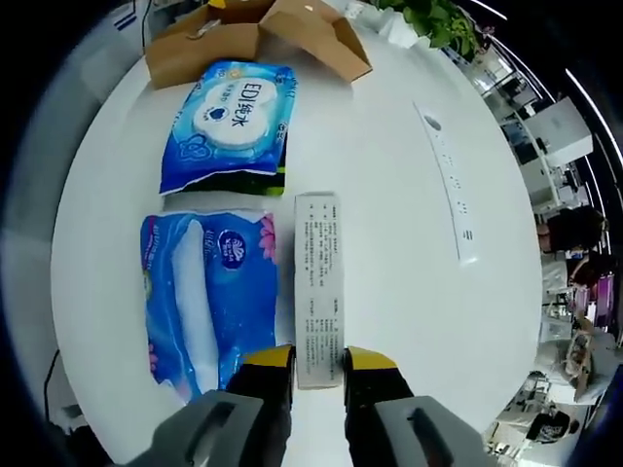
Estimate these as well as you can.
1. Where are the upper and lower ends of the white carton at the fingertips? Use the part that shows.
<318, 193> and <320, 389>
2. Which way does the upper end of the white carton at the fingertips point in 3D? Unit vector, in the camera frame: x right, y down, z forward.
[0.00, -0.97, 0.26]
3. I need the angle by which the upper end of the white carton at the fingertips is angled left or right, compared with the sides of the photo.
0 degrees
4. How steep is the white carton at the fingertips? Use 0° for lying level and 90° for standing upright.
1 degree
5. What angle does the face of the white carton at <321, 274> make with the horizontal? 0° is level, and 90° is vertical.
13 degrees
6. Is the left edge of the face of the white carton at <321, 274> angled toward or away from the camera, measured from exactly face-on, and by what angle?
Toward the camera by 4 degrees
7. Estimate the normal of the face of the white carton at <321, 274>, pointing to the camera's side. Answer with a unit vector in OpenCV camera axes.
[0.01, -0.25, -0.97]
